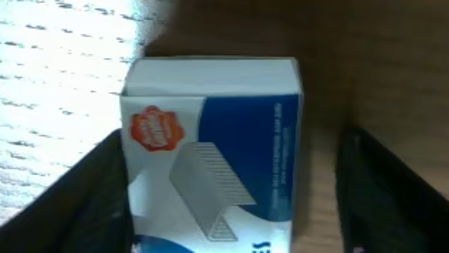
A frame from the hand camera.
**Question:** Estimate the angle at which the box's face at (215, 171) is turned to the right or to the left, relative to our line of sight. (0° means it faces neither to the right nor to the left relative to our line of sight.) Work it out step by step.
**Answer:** Normal (right, down, forward): [-0.03, 0.56, -0.83]
Result: 4° to the left.

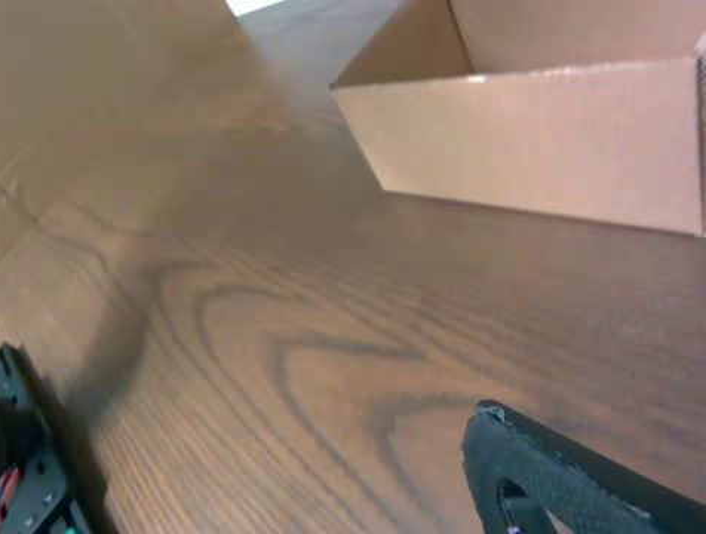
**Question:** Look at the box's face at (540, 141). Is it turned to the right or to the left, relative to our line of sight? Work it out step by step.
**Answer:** Normal (right, down, forward): [-0.56, 0.76, -0.34]
Result: To the left.

